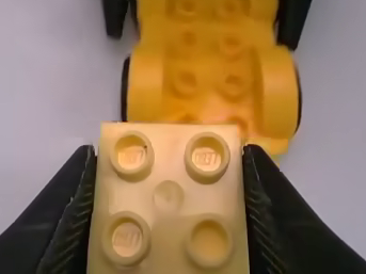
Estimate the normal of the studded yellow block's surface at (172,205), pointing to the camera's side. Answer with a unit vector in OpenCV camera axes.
[0.01, -0.29, -0.96]
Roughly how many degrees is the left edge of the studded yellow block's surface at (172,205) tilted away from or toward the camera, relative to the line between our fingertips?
away by 2 degrees
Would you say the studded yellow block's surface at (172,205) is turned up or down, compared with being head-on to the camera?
up
